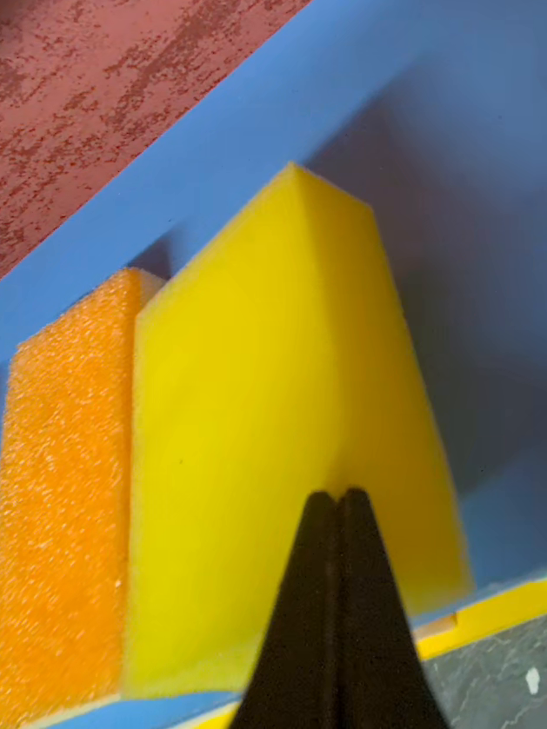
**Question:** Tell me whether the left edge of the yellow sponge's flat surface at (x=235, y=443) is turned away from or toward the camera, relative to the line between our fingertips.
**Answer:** Away.

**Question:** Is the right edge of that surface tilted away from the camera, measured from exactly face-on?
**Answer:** No.

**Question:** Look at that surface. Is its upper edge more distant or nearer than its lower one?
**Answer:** More distant.

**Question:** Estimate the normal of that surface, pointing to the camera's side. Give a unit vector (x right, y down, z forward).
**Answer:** [-0.75, -0.20, -0.63]

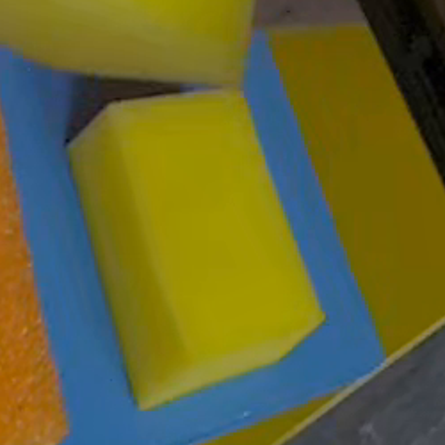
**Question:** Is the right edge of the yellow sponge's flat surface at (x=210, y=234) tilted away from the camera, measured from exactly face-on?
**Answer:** Yes.

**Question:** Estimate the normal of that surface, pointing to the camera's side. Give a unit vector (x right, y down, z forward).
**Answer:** [0.59, -0.42, -0.69]

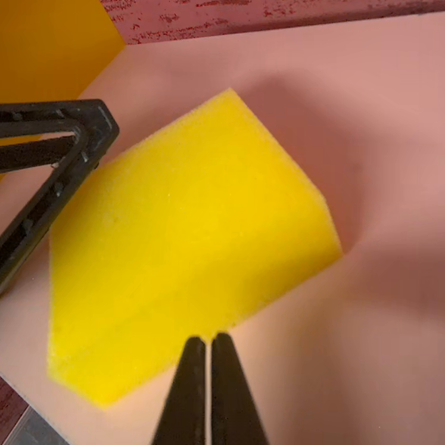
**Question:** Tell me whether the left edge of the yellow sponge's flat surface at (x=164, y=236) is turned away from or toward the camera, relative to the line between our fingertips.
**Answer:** Away.

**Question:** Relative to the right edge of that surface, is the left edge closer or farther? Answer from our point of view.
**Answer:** Farther.

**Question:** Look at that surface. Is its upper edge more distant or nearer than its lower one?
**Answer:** More distant.

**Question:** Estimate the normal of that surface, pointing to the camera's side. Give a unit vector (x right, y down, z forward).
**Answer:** [-0.38, -0.56, -0.74]

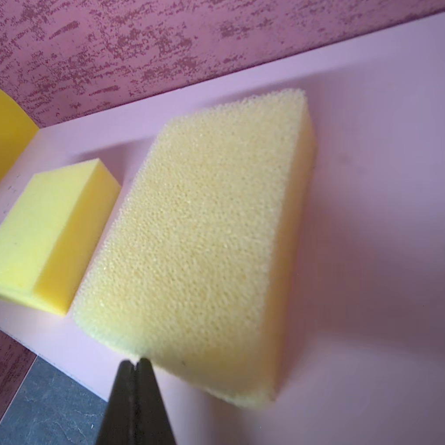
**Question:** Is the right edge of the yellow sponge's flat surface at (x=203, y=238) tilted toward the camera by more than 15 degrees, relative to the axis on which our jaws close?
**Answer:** Yes.

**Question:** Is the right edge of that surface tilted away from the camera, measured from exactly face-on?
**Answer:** No.

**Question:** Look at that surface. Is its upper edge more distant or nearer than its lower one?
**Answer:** More distant.

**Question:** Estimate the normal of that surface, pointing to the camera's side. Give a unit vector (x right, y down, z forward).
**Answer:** [-0.30, -0.58, -0.76]

